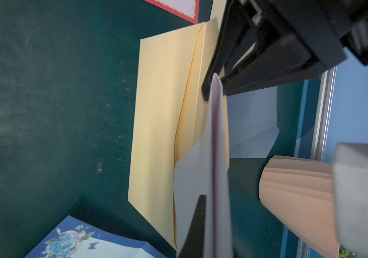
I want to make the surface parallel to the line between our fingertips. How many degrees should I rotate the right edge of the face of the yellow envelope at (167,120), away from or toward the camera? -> Turn it away from the camera by 41°.
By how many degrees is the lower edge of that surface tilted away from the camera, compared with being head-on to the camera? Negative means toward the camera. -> -4
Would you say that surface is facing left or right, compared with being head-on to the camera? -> Left.
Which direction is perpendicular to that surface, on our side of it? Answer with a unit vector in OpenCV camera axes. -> (-0.75, 0.00, -0.66)
